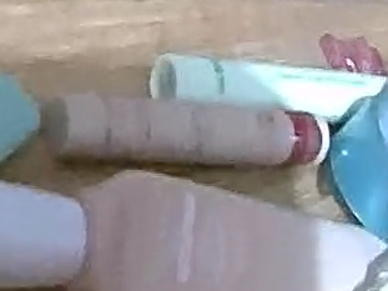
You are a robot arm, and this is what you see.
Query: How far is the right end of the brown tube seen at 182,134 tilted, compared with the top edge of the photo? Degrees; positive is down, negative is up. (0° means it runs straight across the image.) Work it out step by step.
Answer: Ends: right 322,144; left 40,124
Result: 4
